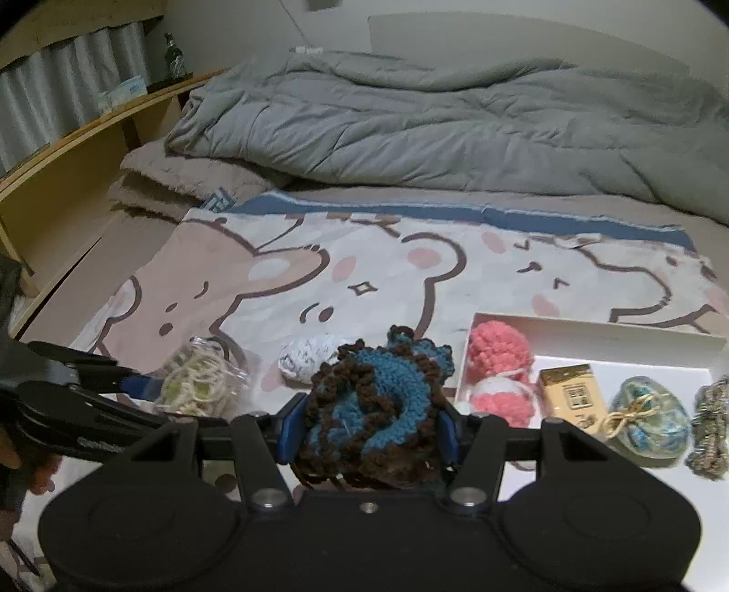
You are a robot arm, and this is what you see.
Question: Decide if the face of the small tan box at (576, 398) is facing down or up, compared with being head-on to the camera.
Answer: up

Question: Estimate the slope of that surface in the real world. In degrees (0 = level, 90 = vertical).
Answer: 5°

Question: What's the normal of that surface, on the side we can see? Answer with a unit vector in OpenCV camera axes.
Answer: x=-0.18, y=-0.77, z=-0.61

